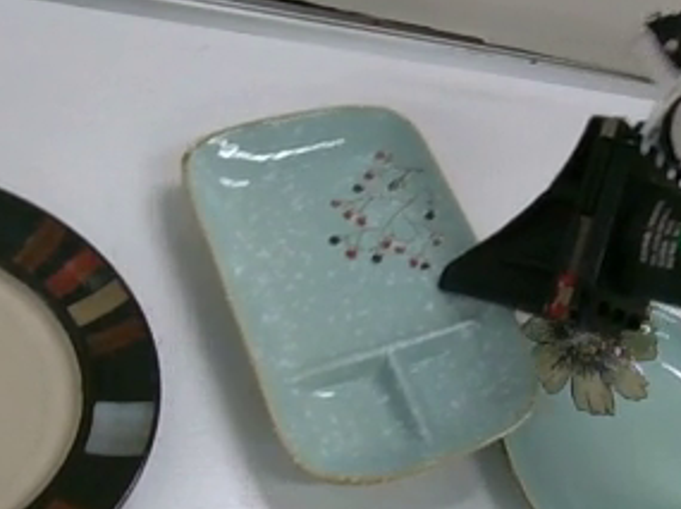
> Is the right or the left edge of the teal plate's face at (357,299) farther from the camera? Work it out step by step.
Normal (right, down, forward): x=0.17, y=-0.56, z=-0.81
Result: the right edge
